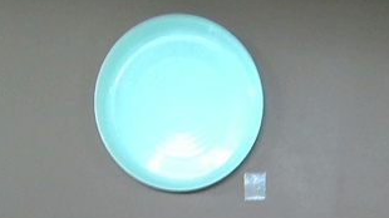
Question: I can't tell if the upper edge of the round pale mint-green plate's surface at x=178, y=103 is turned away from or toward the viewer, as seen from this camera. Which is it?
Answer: away from the viewer

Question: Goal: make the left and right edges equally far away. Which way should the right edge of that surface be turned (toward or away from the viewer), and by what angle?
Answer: turn it away from the viewer by 8°

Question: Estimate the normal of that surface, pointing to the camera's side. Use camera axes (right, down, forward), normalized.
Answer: (-0.11, -0.22, -0.97)

